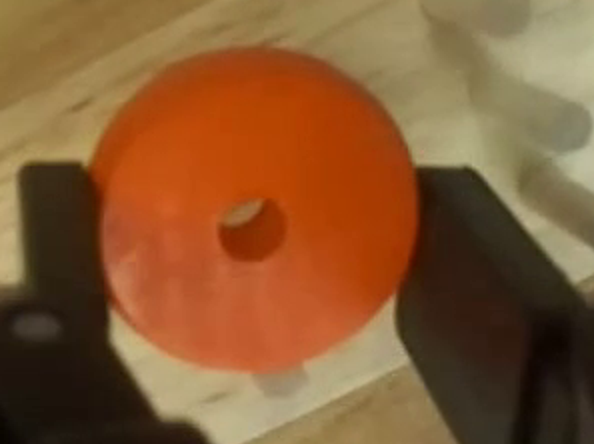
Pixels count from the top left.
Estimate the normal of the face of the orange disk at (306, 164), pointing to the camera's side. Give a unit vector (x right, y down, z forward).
x=0.20, y=0.27, z=-0.94

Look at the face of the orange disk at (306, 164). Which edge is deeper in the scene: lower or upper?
The lower edge

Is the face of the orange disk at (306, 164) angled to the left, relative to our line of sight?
No

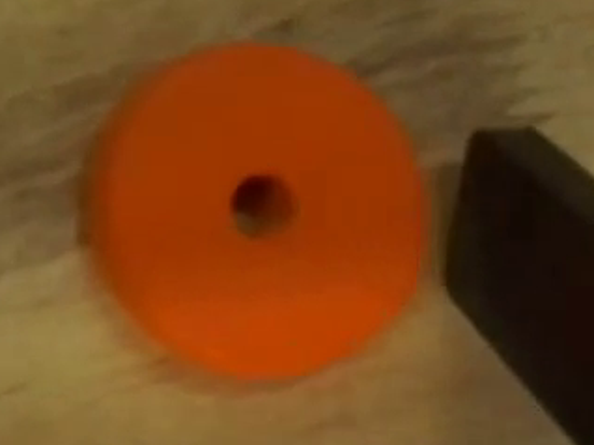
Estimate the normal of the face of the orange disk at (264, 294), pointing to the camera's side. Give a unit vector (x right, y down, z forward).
x=0.35, y=0.05, z=-0.93

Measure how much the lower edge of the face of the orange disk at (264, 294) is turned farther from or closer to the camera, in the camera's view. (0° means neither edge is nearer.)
Farther from the camera by 6°

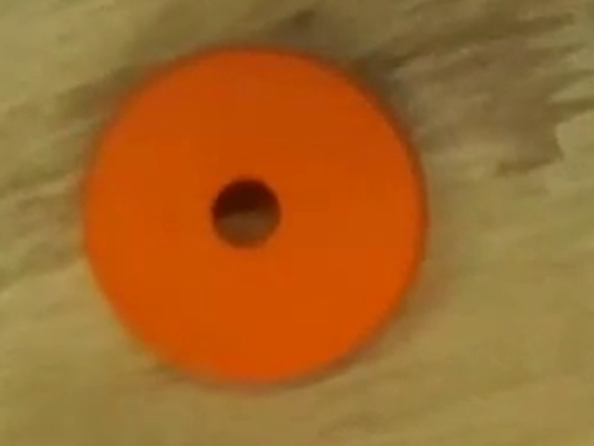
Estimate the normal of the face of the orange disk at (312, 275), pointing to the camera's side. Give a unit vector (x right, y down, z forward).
x=0.03, y=0.11, z=-0.99

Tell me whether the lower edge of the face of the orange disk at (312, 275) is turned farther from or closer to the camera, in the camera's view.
Farther from the camera

